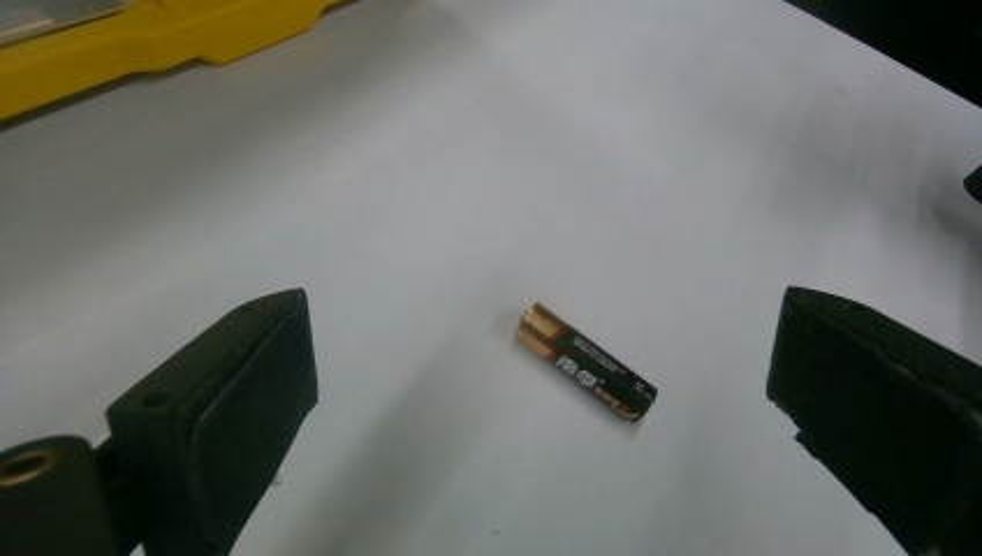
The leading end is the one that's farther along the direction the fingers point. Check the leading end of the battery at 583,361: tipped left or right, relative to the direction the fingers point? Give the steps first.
Ends: left 521,316; right 648,409
Axis, right to left (right, down, forward): [-0.80, -0.58, 0.19]
Fingers: [0.00, -0.30, 0.95]
Result: left
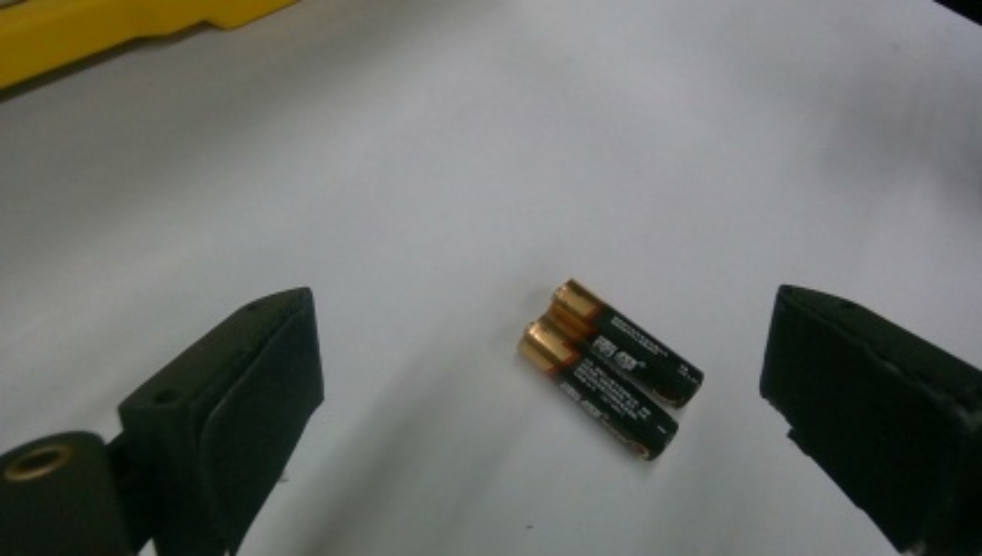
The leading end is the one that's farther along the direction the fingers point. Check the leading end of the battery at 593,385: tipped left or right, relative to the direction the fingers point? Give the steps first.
Ends: left 527,330; right 666,446
Axis, right to left (right, down, forward): [-0.75, -0.61, 0.27]
Fingers: [0.00, -0.30, 0.95]
Result: left
